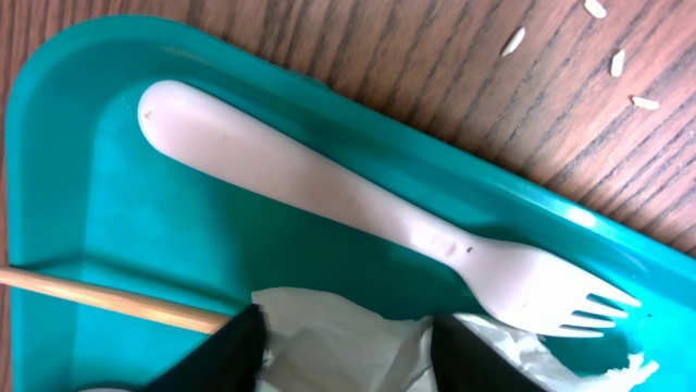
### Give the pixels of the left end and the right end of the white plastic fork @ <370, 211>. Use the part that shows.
<139, 101> and <627, 332>

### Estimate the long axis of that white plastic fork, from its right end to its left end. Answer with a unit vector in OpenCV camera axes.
(-0.90, -0.43, -0.03)

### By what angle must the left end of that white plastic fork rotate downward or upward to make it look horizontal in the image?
turn it 25° downward

